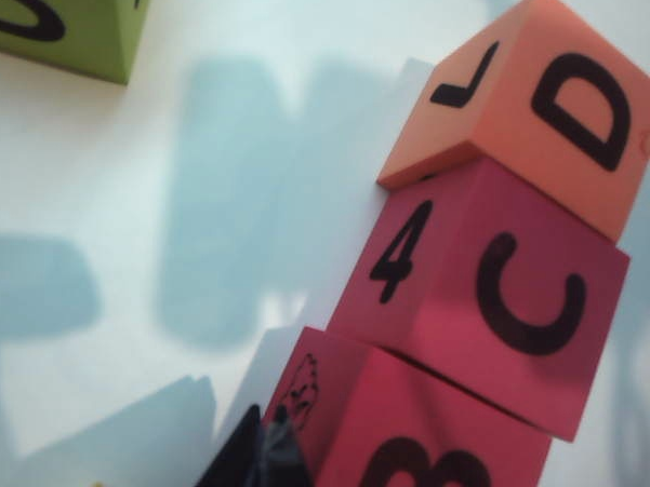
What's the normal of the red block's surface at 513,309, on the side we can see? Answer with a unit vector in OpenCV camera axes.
x=0.36, y=-0.08, z=-0.93

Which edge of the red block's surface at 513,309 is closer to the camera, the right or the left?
left

